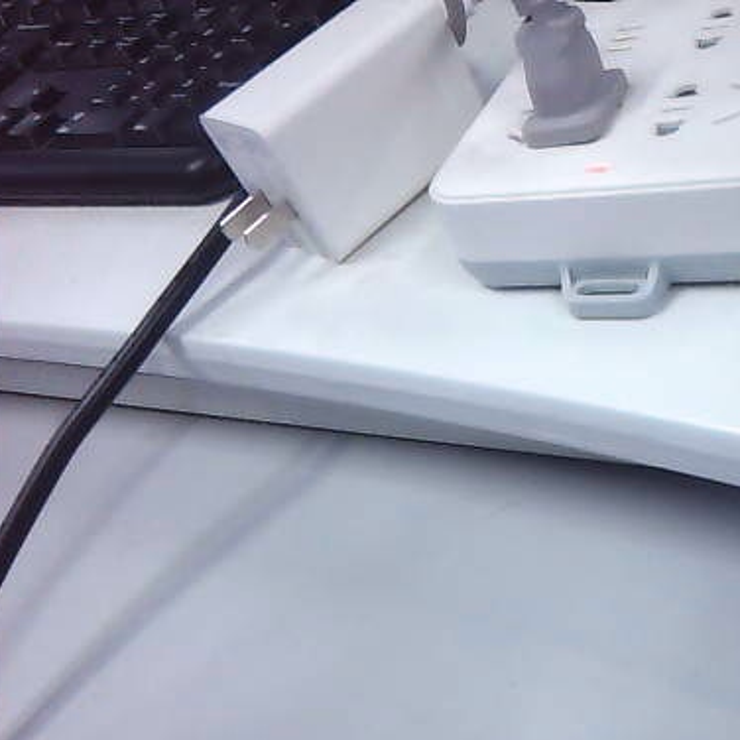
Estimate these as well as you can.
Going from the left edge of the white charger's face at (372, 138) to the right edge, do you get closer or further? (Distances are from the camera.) Further.
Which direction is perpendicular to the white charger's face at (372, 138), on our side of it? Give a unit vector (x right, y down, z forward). [0.52, 0.26, -0.81]
